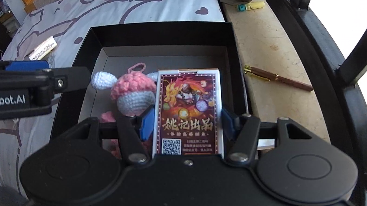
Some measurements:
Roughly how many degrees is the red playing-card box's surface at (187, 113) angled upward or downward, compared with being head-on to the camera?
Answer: upward by 15 degrees
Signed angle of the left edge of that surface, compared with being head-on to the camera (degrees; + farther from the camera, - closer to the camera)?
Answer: 4
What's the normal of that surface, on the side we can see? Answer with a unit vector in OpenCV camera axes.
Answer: x=-0.09, y=-0.31, z=-0.95
